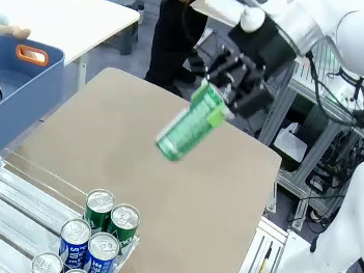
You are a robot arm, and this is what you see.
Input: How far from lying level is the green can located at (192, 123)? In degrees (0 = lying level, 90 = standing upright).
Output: 59 degrees
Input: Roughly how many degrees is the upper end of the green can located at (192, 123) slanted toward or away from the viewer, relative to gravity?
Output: 23 degrees away
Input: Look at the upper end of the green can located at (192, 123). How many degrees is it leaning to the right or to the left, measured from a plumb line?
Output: 22 degrees right
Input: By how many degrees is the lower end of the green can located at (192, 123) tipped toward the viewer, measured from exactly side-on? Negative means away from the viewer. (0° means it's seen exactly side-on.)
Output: -14
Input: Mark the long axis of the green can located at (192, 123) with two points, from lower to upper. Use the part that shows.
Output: (163, 155) and (221, 92)
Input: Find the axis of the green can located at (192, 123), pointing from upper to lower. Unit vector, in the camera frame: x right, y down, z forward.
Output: x=-0.66, y=0.70, z=0.29
